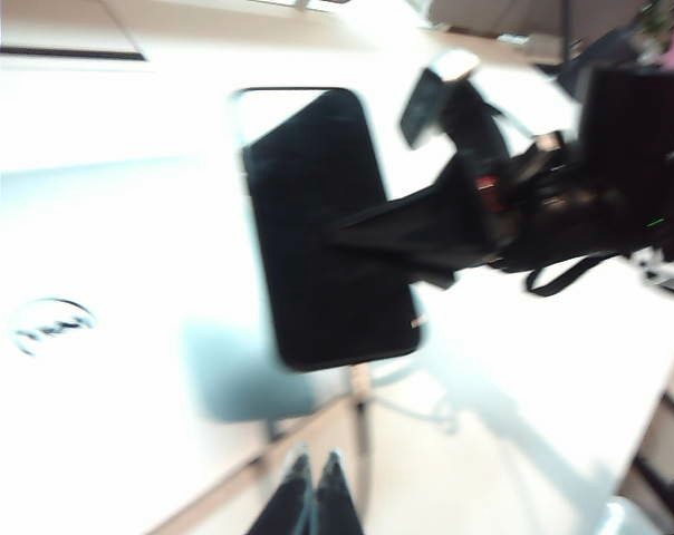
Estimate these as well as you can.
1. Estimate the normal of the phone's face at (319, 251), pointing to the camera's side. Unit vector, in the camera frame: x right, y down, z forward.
[0.17, -0.30, -0.94]
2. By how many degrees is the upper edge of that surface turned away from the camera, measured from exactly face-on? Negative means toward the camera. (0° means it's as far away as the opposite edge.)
19
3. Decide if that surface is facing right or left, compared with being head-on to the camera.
right
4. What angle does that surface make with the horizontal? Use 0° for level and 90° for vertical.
30 deg
